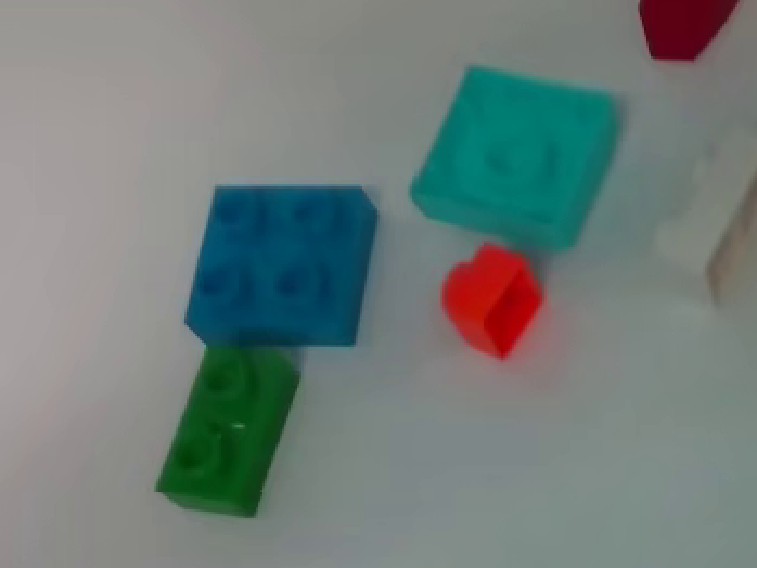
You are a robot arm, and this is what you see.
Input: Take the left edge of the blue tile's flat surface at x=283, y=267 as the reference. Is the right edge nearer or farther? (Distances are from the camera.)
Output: Nearer
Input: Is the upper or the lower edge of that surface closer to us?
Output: The lower edge
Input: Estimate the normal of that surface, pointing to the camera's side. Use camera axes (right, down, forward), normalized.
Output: x=-0.31, y=-0.48, z=-0.82
